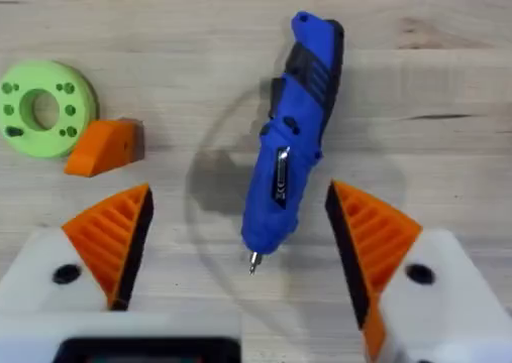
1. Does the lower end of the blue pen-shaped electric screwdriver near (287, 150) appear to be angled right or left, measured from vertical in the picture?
Left.
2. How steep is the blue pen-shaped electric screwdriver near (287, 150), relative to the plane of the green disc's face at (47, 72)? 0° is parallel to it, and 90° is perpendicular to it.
3°.
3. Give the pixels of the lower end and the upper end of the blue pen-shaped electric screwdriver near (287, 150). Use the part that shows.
(250, 272) and (327, 17)
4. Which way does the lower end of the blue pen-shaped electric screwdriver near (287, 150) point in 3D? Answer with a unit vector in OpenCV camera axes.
(-0.28, 0.95, 0.11)
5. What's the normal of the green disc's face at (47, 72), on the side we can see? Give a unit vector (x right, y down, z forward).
(-0.01, 0.17, -0.99)
